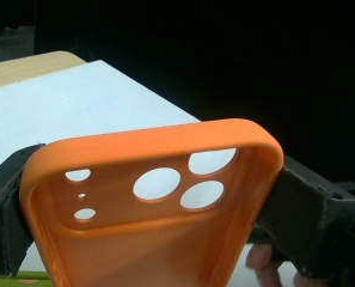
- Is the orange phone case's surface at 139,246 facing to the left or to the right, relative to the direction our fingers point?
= Right
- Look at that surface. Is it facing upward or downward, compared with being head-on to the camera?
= Down
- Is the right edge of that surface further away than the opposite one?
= Yes
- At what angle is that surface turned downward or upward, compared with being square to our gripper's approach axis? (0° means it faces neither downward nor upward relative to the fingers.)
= 15° down
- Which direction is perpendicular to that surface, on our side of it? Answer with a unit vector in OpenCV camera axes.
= x=0.31, y=0.53, z=-0.79
